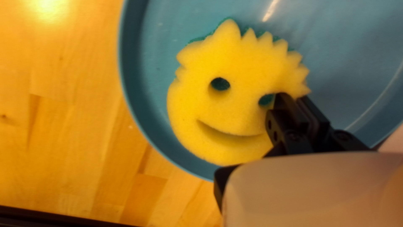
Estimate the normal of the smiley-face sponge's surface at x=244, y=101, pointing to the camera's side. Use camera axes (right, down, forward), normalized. (-0.07, 0.41, -0.91)
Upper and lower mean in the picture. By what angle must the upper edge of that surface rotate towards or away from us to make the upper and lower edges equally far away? Turn it away from us by 21°
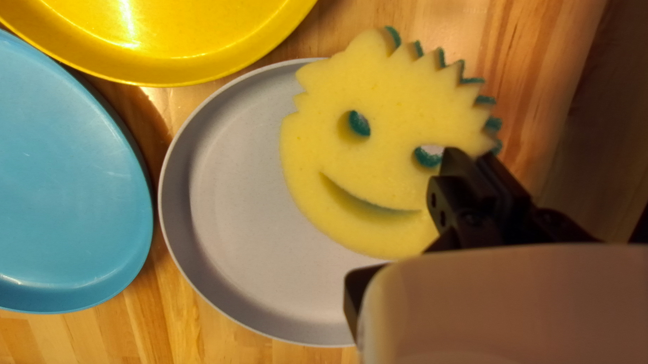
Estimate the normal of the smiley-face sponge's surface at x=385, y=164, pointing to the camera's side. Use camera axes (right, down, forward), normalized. (-0.28, 0.37, -0.89)
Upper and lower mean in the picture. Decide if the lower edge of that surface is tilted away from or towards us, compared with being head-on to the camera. Away
